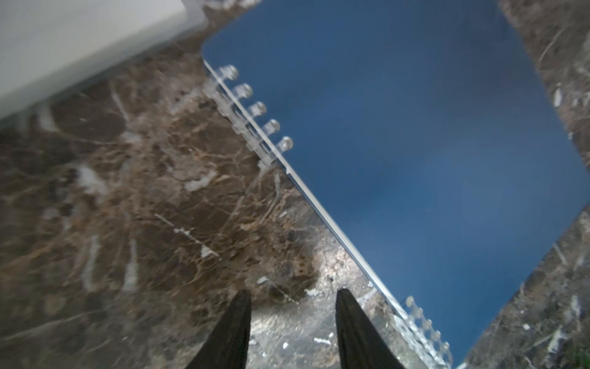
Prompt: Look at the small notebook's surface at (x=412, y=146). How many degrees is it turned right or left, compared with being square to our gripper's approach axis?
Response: Right by 13°

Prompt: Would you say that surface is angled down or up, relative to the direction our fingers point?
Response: Up

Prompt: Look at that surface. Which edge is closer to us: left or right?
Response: The left edge

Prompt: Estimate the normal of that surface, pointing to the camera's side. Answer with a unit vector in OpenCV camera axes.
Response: [0.21, 0.04, -0.98]

